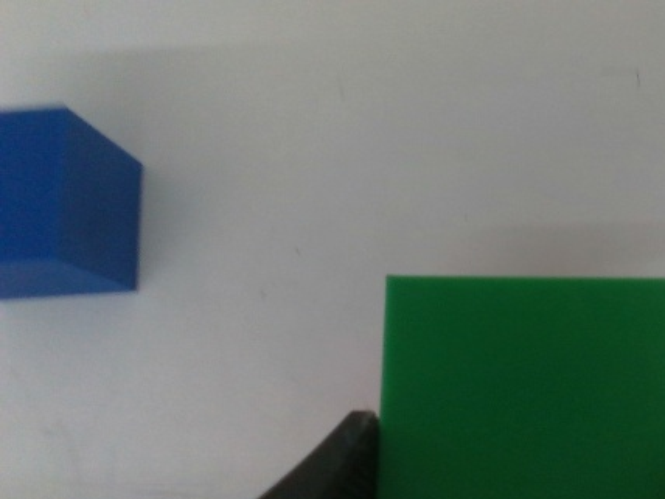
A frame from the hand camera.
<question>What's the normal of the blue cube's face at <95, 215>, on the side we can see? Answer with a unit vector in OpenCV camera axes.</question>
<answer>[0.98, -0.09, -0.20]</answer>
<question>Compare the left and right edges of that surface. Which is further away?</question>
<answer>Right</answer>
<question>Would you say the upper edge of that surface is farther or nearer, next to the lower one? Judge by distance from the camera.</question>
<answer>Farther</answer>
